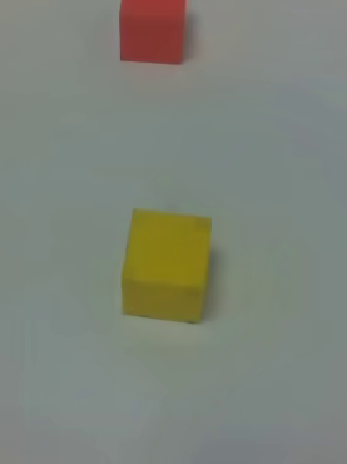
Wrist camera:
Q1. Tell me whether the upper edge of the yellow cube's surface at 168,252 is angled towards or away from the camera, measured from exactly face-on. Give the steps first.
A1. Normal (right, down, forward): (0.03, -0.55, -0.83)
Result: away

